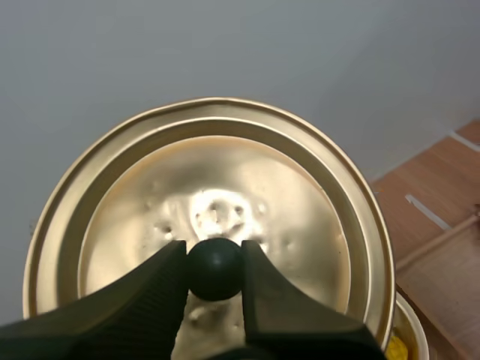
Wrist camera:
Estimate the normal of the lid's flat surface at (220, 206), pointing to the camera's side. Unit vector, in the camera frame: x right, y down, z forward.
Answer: x=0.02, y=-0.19, z=-0.98
